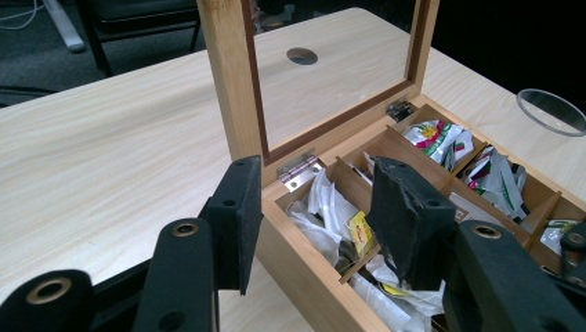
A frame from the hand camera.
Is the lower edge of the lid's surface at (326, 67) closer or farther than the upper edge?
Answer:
farther
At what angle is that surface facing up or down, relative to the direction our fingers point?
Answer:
13 degrees down
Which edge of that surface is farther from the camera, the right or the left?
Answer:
the right edge
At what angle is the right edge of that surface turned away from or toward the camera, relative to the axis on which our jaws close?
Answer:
41 degrees away from the camera
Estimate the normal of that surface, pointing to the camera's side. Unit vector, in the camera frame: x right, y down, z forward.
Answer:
x=0.65, y=0.38, z=-0.65
